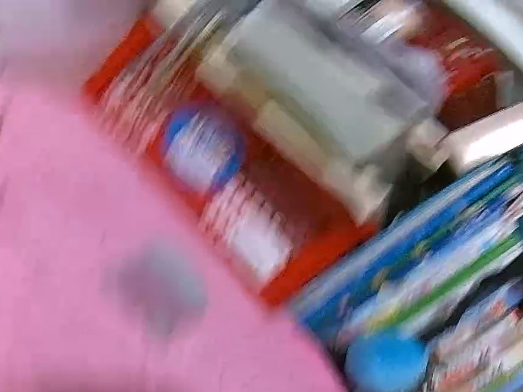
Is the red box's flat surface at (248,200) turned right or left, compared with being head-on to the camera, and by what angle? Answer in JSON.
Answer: {"direction": "left", "degrees": 19}
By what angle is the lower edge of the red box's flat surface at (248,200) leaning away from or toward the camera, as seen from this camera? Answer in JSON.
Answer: {"direction": "toward", "degrees": 6}
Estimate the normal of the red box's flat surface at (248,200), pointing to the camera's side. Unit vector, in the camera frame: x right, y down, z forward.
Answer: (-0.30, -0.12, -0.95)
